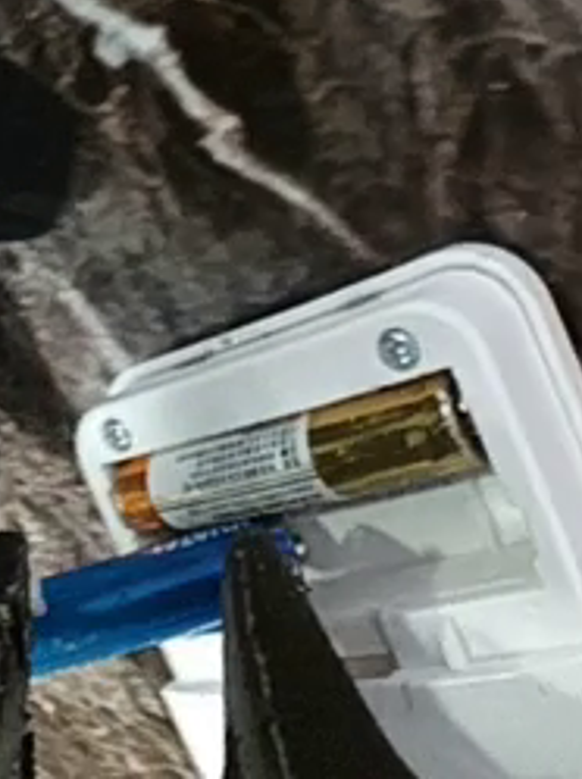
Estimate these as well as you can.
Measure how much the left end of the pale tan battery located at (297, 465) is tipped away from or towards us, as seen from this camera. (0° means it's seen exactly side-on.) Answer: 36° away
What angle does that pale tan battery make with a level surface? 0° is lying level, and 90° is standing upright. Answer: 3°
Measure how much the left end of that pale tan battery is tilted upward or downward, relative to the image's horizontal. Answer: 13° down
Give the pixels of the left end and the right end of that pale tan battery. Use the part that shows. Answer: (116, 503) and (477, 418)
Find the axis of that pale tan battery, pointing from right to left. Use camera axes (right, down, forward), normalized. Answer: (-0.80, 0.23, 0.56)
